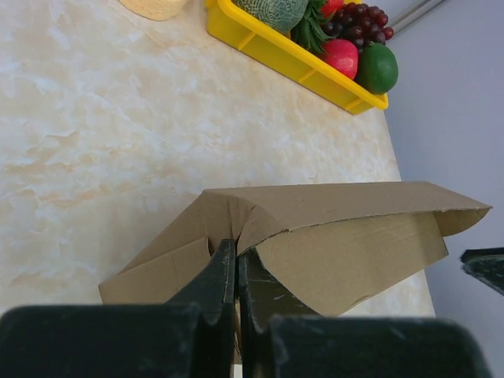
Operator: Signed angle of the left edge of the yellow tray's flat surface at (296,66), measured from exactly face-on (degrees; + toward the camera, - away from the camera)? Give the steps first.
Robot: Normal (right, down, forward): (-0.10, 0.97, -0.22)
Result: -4
